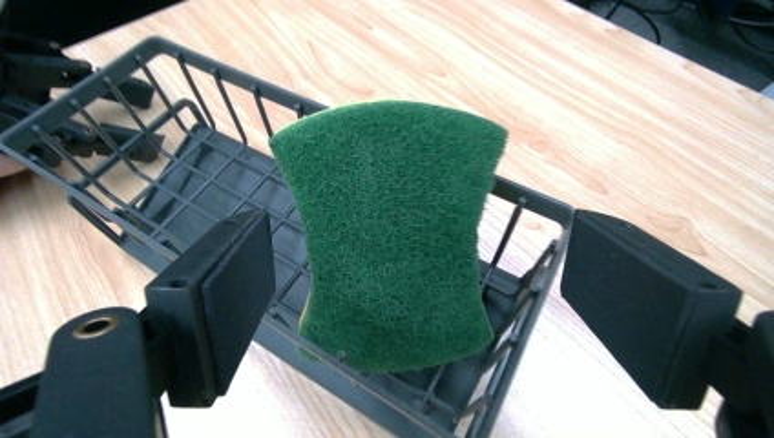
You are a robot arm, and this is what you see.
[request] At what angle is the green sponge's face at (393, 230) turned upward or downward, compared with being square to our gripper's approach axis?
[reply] 1° up
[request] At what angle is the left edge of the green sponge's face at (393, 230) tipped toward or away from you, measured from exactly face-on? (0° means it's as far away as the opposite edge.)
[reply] 6° toward
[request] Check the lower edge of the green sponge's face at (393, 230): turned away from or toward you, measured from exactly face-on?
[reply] away
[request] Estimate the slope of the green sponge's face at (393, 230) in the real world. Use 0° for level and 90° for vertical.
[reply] 49°
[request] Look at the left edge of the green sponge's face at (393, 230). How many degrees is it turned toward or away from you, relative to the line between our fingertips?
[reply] 5° toward
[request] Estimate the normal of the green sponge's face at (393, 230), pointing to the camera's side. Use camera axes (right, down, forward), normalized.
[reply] [0.09, 0.30, -0.95]
